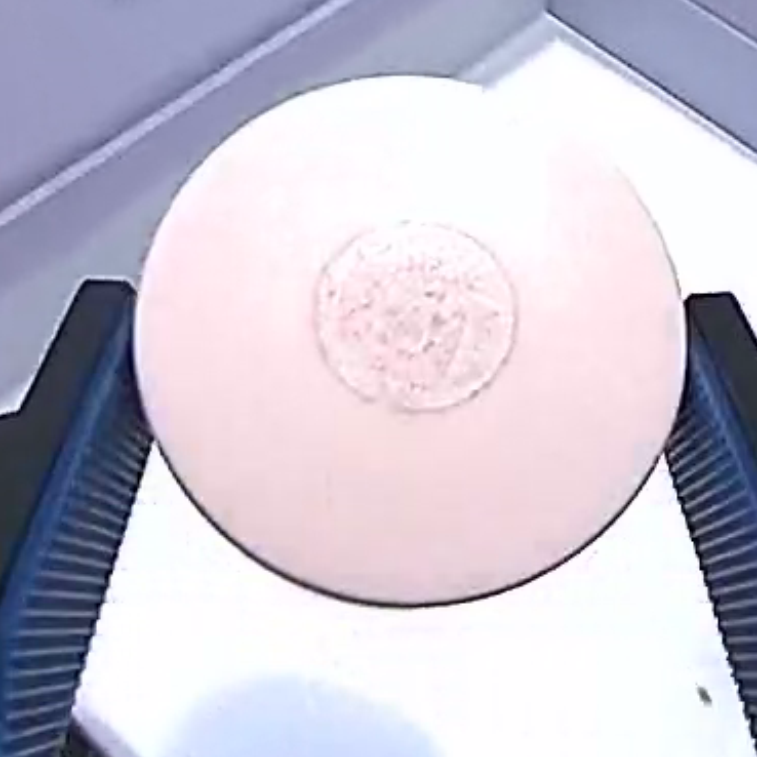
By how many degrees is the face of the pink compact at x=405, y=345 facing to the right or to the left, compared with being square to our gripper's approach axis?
to the right by 2 degrees
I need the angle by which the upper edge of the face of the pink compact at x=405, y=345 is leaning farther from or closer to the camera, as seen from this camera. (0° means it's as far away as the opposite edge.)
farther from the camera by 14 degrees
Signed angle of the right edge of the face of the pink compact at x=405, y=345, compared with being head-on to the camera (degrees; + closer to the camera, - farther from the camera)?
-3
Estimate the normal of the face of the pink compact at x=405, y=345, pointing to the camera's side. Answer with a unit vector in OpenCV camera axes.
x=0.03, y=-0.21, z=-0.98
